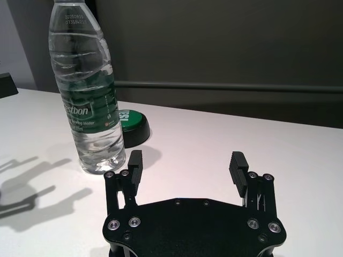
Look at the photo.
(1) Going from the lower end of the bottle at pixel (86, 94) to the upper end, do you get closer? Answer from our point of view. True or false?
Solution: true
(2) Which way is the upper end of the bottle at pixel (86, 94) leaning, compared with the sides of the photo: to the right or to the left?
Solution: left
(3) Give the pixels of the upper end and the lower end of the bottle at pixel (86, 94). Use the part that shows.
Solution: (63, 0) and (105, 172)
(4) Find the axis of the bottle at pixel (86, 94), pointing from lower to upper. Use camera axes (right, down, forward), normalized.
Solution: (-0.03, -0.87, -0.49)
